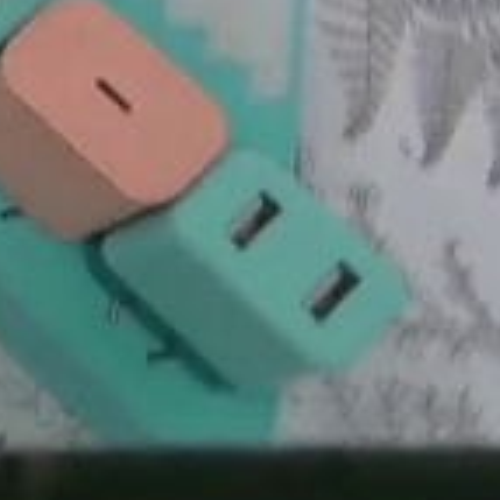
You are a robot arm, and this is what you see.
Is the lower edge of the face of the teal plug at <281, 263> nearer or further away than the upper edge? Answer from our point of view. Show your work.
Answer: Normal (right, down, forward): x=0.43, y=-0.17, z=-0.89
Result: Nearer
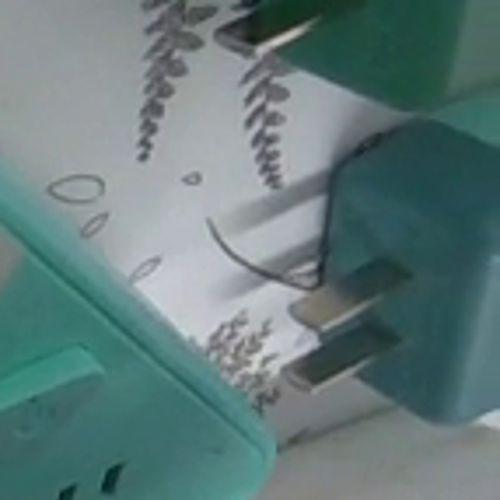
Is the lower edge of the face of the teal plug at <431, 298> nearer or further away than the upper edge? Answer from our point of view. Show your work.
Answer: Normal (right, down, forward): x=-0.66, y=0.42, z=-0.62
Result: Further away
